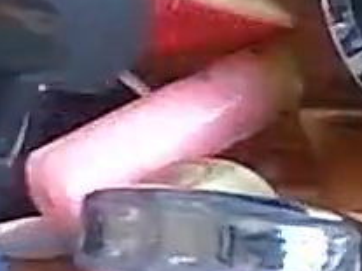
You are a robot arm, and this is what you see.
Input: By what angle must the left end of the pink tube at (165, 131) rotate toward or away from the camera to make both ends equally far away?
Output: turn it 22 degrees away from the camera
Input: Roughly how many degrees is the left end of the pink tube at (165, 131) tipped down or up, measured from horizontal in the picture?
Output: 24 degrees down
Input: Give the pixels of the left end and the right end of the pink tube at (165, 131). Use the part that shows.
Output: (29, 189) and (301, 71)
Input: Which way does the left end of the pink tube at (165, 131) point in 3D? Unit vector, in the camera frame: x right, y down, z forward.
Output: x=-0.85, y=0.38, z=-0.38
